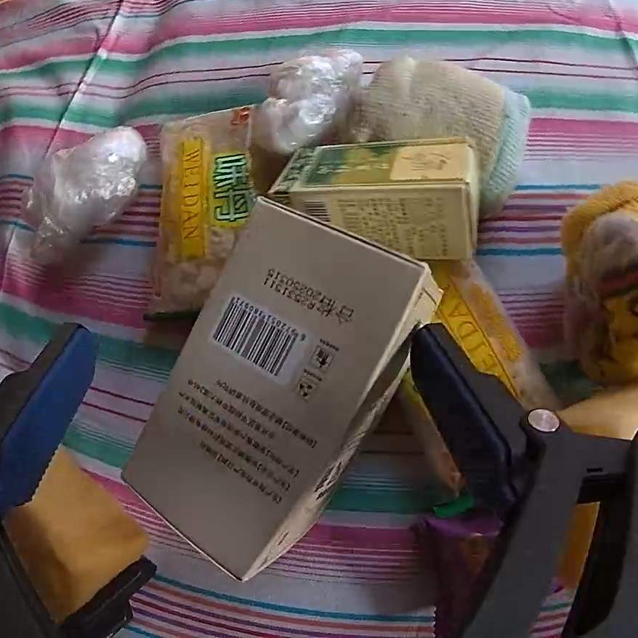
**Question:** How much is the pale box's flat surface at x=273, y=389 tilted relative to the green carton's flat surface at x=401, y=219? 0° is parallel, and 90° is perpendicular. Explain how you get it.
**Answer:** Normal (right, down, forward): [-0.35, -0.09, -0.93]
Other normal: [-0.33, 0.74, -0.58]
Result: 54°

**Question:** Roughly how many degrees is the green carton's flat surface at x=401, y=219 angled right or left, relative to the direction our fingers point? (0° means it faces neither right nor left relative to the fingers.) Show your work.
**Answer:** Normal (right, down, forward): [-0.33, 0.74, -0.58]
Fingers: [-0.14, -0.50, 0.85]
Result: left by 28°

